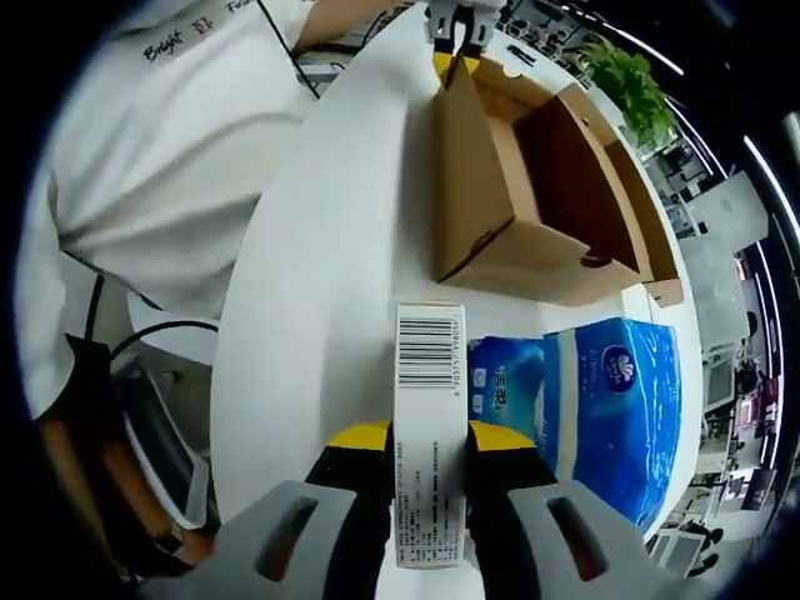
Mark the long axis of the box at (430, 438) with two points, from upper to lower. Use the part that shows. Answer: (431, 304) and (427, 568)
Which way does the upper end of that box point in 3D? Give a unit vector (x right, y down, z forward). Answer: (0.04, -0.94, 0.35)
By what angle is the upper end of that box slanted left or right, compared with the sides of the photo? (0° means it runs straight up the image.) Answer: 1 degree right.
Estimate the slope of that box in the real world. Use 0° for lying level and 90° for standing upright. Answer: 2 degrees.
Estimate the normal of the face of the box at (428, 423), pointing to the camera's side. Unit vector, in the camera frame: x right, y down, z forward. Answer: (-0.01, -0.35, -0.94)
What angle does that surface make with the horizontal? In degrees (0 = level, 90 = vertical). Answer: 16 degrees.
